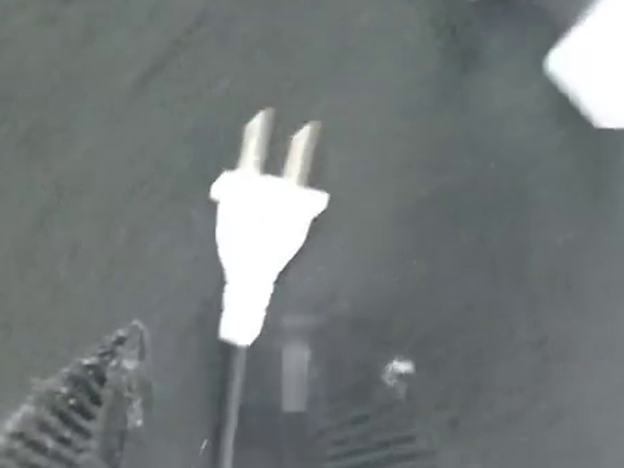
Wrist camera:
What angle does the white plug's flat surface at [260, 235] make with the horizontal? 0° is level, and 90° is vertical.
1°
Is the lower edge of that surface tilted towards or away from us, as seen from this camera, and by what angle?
8° away from us
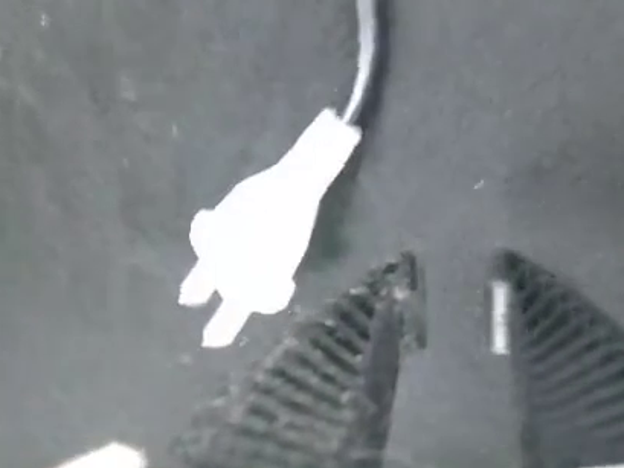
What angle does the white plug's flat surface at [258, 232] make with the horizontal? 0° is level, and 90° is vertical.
1°
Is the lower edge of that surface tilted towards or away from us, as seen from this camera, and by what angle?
34° away from us
